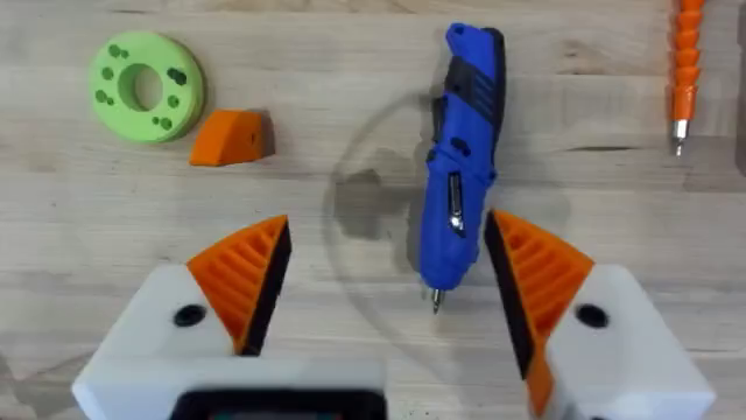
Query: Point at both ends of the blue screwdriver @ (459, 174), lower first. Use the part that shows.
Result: (436, 313) and (485, 25)
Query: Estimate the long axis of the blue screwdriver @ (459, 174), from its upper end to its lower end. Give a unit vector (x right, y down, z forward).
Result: x=-0.15, y=0.98, z=0.12
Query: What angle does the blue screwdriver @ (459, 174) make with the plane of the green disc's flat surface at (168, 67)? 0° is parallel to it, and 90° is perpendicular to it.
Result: 4 degrees.
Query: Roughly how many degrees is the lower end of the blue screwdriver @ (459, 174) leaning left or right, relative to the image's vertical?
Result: 10 degrees left.
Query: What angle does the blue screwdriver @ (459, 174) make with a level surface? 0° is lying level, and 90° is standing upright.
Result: 3 degrees.
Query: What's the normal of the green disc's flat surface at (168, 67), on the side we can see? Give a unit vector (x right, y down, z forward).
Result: x=-0.06, y=0.17, z=-0.98
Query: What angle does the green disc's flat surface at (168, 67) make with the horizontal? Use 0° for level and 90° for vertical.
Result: 1 degree.
